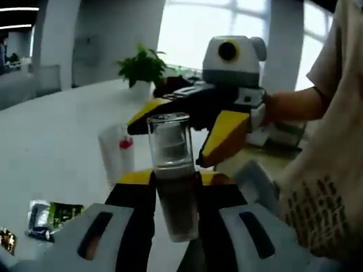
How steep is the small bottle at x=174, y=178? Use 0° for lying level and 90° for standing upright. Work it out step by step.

Ends: lower x=184, y=240; upper x=165, y=114
Axis, upper to lower (right, down, forward): [0.11, 0.94, 0.32]
Up: [0.17, -0.85, -0.50]
Result: 70 degrees

